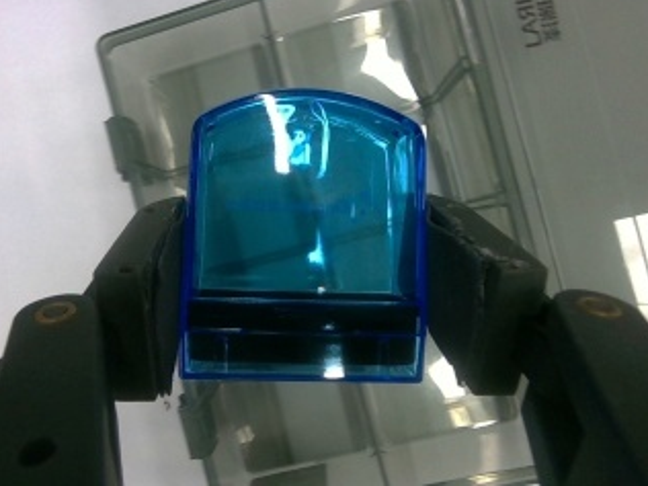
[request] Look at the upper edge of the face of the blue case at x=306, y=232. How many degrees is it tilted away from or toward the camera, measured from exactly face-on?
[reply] away by 4 degrees
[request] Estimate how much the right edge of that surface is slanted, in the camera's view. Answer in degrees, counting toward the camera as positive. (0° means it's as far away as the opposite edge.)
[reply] -2
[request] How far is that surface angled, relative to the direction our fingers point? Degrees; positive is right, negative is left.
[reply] -3
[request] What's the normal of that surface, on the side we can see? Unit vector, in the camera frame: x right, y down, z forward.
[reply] [0.08, -0.05, -1.00]
